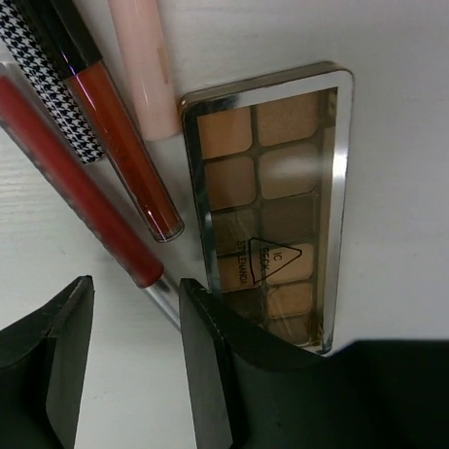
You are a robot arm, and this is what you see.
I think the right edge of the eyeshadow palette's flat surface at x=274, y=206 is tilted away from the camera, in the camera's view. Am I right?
yep

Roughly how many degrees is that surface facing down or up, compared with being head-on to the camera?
32 degrees down

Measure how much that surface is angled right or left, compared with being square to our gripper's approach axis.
1 degree right

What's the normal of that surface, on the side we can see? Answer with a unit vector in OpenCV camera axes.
[0.20, 0.54, -0.81]

